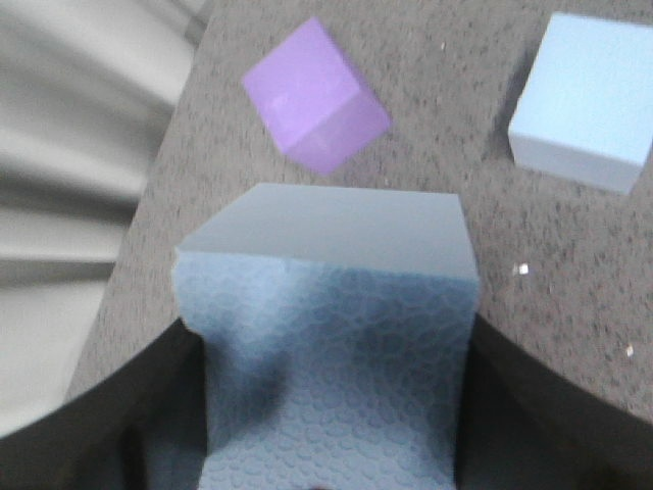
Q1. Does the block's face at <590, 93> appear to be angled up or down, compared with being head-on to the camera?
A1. Up.

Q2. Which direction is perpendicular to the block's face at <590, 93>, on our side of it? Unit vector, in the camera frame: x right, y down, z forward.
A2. (-0.44, -0.10, -0.89)

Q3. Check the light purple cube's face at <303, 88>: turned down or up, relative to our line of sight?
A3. Up.

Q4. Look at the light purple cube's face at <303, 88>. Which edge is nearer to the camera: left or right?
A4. The right edge.

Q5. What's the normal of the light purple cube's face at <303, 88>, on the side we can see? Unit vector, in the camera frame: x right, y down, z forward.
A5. (-0.41, -0.11, -0.91)

